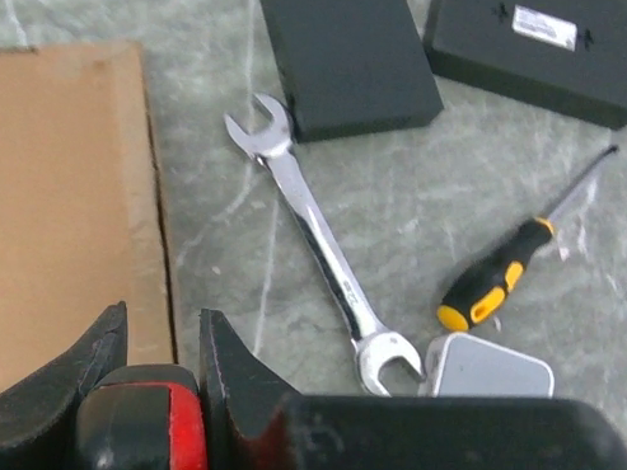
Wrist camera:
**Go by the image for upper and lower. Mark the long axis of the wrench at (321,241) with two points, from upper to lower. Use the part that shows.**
(248,99) and (397,391)

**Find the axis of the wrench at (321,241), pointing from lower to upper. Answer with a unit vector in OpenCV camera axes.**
(-0.44, -0.88, 0.17)

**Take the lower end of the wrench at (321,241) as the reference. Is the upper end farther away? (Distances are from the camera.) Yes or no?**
yes

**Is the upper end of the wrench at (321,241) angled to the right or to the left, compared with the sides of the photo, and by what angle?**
to the left by 27 deg

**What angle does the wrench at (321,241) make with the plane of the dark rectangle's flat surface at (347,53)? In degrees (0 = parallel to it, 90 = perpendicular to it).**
0 deg

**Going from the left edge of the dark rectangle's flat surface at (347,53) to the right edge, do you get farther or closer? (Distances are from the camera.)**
farther

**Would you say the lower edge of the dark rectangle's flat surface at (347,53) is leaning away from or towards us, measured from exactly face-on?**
towards us

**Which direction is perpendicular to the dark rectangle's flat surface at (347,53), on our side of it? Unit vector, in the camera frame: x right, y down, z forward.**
(0.26, -0.31, -0.92)

